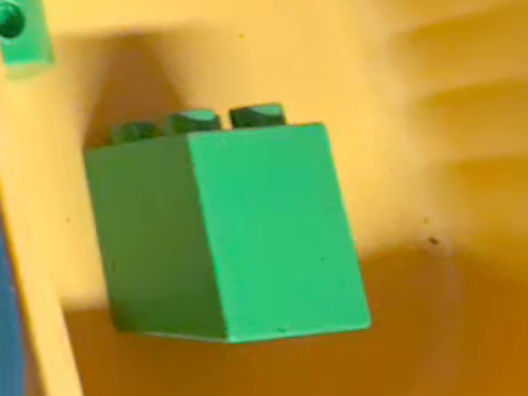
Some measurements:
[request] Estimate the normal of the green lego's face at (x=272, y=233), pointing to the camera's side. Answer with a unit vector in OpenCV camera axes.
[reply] (0.68, -0.09, -0.73)
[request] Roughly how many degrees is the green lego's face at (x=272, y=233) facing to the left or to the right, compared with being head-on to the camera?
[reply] 43 degrees to the right.
